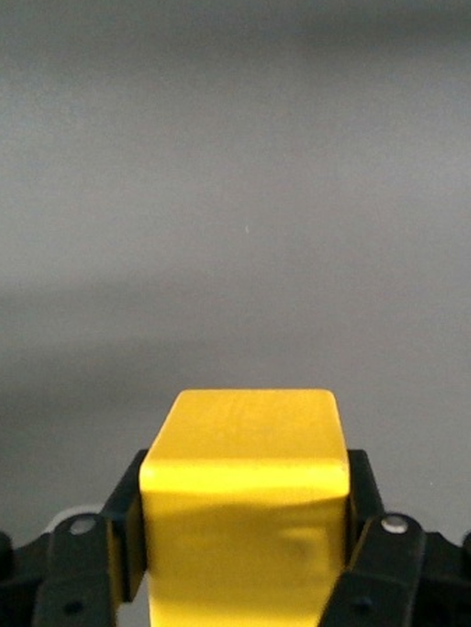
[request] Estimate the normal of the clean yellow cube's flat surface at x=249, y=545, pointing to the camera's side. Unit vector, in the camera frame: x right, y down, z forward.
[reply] [-0.08, 0.19, -0.98]
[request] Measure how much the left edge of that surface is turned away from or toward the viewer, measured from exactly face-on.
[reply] 3° away
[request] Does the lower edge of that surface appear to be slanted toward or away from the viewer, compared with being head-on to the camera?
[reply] away
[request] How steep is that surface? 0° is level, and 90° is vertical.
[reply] 5°
